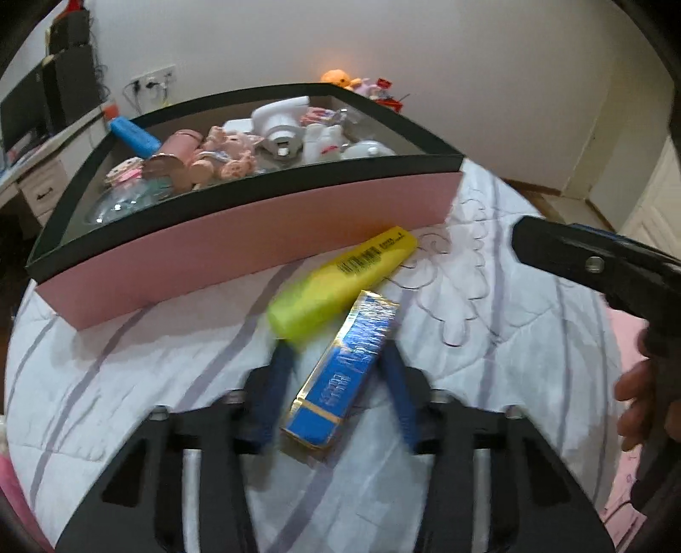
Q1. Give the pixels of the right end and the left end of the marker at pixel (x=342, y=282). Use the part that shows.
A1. (x=411, y=232) and (x=273, y=332)

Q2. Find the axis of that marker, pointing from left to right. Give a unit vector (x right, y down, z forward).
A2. x=0.71, y=-0.50, z=0.49

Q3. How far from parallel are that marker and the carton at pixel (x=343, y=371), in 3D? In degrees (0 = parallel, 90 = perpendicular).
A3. 17°

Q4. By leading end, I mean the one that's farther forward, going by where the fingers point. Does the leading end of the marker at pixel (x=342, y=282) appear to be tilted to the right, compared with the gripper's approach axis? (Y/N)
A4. Y

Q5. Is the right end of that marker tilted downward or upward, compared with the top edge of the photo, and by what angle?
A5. 36° up

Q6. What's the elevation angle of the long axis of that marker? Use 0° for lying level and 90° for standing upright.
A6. 1°

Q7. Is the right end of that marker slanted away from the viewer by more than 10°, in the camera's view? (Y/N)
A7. Y

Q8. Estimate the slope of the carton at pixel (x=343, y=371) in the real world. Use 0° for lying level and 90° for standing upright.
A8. 1°

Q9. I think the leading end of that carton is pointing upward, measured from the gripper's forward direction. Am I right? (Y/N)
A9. Y

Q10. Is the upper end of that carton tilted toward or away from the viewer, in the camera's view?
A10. Away

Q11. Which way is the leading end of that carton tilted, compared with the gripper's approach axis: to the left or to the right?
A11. Right

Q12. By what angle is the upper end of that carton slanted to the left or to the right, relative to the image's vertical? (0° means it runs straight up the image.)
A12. 31° right

